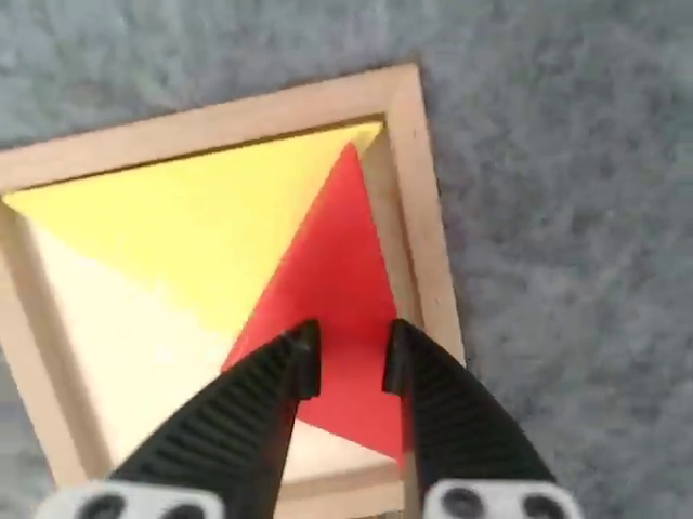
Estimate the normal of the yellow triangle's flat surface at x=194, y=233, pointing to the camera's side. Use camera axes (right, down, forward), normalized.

(-0.03, 0.26, -0.97)

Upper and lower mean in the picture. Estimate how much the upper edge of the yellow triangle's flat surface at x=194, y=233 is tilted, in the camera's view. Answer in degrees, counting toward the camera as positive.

13

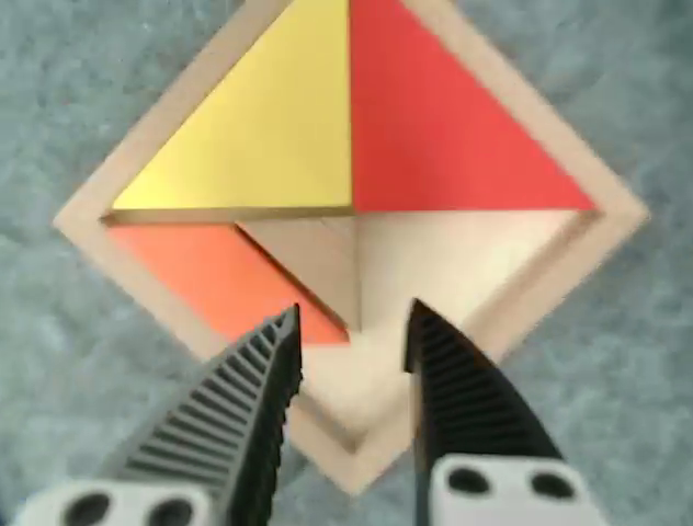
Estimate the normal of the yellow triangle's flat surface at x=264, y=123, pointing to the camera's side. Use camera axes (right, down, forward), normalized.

(-0.04, 0.10, -0.99)

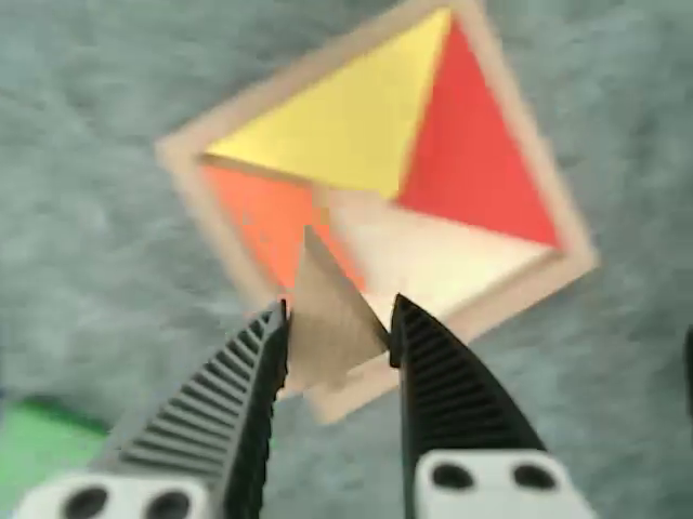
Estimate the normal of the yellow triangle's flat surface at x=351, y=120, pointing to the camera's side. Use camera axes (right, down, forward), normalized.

(0.08, 0.15, -0.99)

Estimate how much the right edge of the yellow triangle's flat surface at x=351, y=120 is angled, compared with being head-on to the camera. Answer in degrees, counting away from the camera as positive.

5

